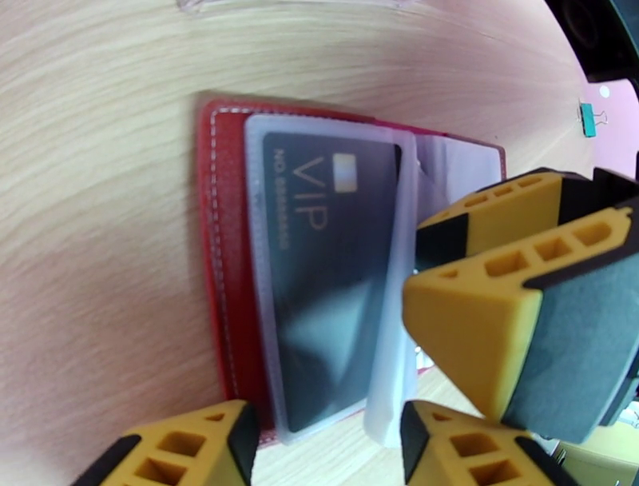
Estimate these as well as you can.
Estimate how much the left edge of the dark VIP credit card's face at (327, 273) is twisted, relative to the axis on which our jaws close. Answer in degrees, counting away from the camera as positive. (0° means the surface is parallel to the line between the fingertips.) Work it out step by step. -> Normal (right, down, forward): [0.54, 0.09, -0.84]
Line between the fingertips: [1.00, 0.00, 0.00]
Result: -32
